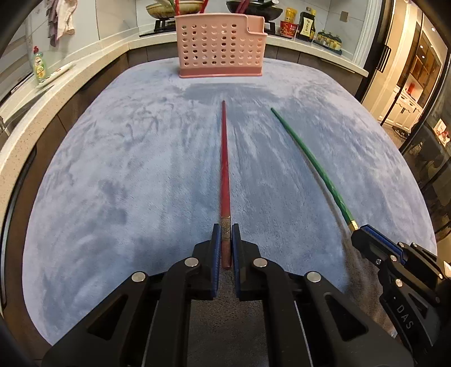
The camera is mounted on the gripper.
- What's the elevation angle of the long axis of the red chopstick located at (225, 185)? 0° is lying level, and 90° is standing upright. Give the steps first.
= Ends: lower (226, 269); upper (223, 100)
Axis, upper to lower (right, down, forward): x=0.02, y=0.79, z=-0.61
Up: x=0.04, y=-0.56, z=-0.83
Result: 4°.
